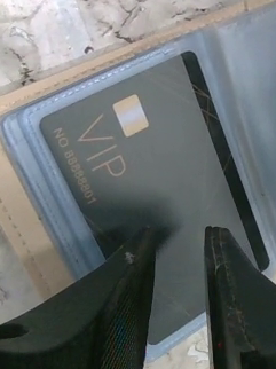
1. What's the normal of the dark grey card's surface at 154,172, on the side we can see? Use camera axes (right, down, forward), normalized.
x=0.35, y=0.18, z=-0.92
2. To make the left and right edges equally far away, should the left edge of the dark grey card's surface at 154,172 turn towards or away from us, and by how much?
turn it away from us by 23 degrees
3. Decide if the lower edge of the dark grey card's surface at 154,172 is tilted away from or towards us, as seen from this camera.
away
